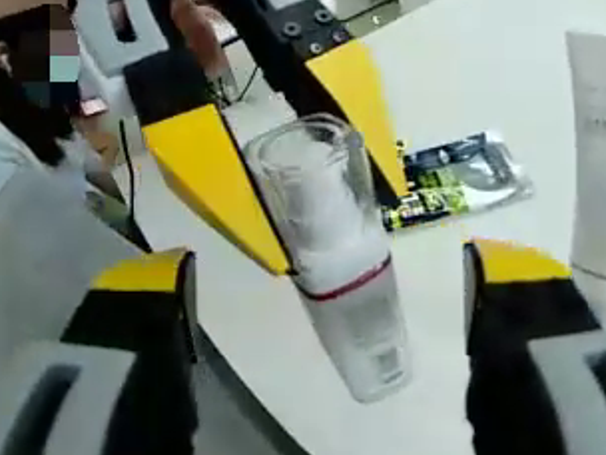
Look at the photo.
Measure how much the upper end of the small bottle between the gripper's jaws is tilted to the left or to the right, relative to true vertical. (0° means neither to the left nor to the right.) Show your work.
Ends: upper (299, 120); lower (385, 398)
Axis, lower to upper (right, down, forward): (-0.25, -0.77, -0.58)
Up: (-0.30, -0.73, -0.62)
Result: Right by 3°.
